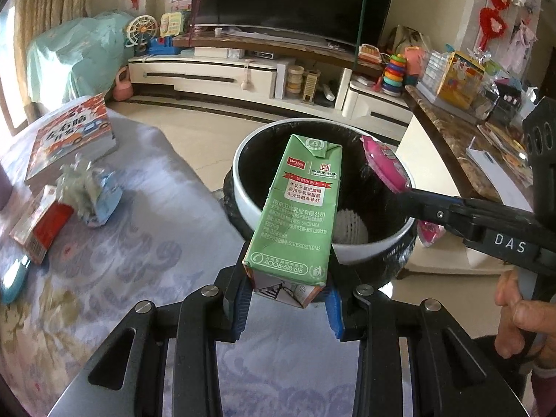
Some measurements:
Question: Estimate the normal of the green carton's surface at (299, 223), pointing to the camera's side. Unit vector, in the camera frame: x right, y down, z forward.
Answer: (0.05, -0.60, -0.80)

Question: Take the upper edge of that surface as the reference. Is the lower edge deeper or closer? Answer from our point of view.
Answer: closer

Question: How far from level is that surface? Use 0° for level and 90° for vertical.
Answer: 3 degrees

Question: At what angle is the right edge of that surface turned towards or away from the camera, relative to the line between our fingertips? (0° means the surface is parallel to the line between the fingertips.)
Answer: away from the camera by 3 degrees

